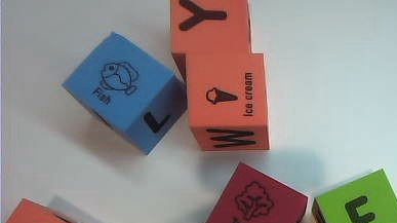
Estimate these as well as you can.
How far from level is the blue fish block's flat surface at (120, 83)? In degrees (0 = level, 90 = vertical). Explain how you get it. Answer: Normal (right, down, forward): (-0.17, -0.38, -0.91)
Up: (-0.15, -0.38, -0.91)
Result: 1 deg
